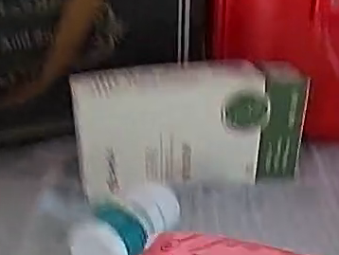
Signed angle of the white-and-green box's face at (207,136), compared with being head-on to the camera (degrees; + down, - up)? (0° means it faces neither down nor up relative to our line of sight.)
26

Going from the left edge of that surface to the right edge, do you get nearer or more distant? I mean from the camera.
More distant

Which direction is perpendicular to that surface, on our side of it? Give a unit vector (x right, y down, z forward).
[0.25, 0.40, -0.88]

